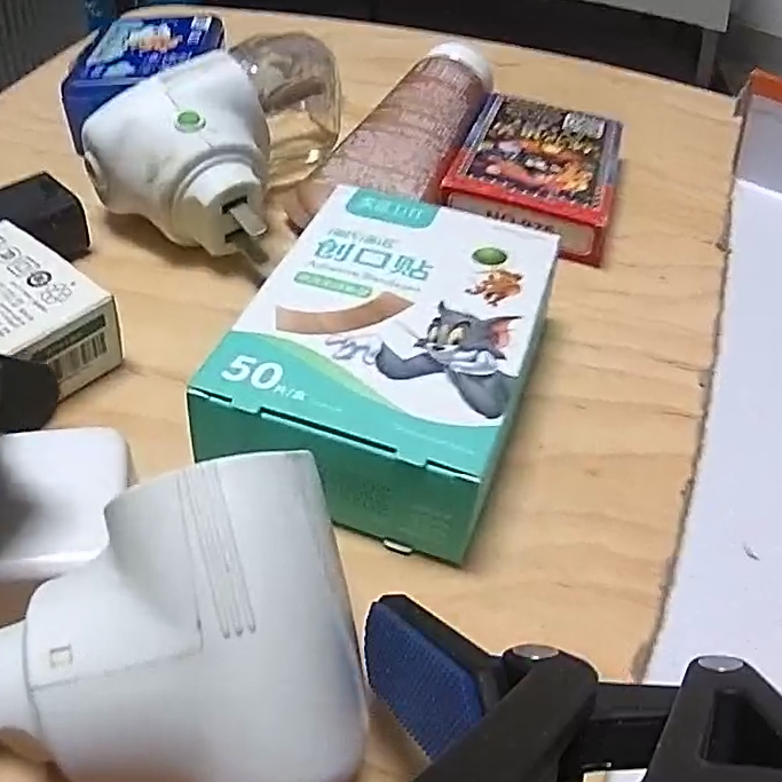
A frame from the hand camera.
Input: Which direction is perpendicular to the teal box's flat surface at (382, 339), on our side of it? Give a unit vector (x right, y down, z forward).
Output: [0.08, -0.72, -0.69]
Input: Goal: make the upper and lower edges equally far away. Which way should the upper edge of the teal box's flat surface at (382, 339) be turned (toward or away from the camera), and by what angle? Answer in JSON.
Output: {"turn": "toward", "degrees": 50}
